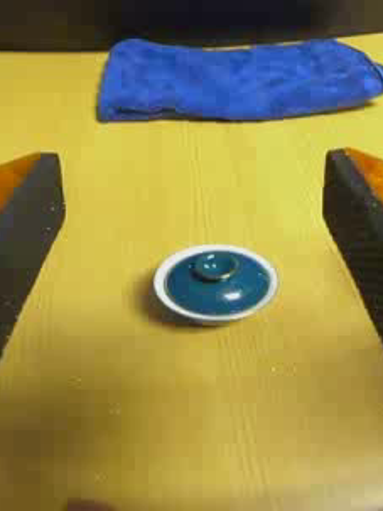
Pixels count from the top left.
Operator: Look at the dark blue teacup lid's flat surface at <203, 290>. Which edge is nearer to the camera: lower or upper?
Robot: lower
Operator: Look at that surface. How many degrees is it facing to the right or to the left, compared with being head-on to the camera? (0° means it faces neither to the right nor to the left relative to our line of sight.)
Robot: left by 2 degrees
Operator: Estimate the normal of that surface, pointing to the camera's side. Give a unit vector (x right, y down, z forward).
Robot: (-0.04, -0.48, -0.87)
